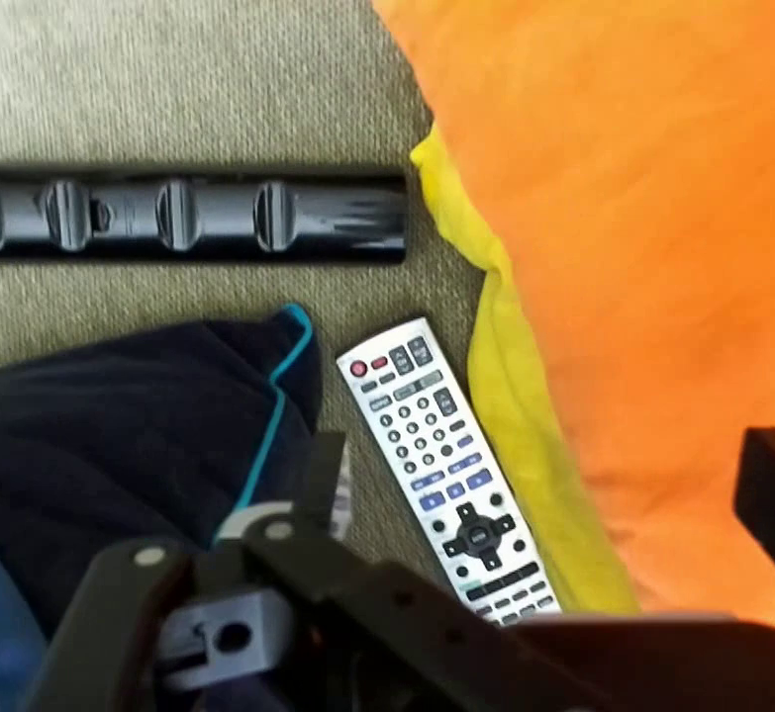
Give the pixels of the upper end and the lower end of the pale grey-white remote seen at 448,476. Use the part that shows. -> 380,333 and 520,630
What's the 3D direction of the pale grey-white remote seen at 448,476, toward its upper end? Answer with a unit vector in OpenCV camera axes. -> [-0.42, -0.90, -0.11]
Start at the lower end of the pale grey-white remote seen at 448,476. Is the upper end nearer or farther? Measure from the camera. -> Nearer
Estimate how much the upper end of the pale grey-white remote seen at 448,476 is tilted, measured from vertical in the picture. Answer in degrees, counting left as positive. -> 25
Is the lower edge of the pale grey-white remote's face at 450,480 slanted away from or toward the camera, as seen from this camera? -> Away
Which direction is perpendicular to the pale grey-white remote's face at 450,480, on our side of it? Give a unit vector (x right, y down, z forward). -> [-0.07, 0.15, -0.99]
